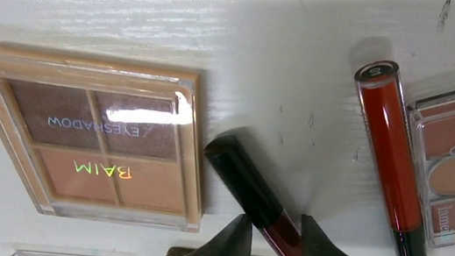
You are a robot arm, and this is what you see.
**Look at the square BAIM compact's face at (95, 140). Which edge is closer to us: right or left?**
Right.

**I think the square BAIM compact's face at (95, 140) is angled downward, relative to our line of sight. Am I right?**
Yep.

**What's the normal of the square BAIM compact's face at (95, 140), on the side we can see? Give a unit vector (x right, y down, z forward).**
(-0.19, 0.53, -0.82)

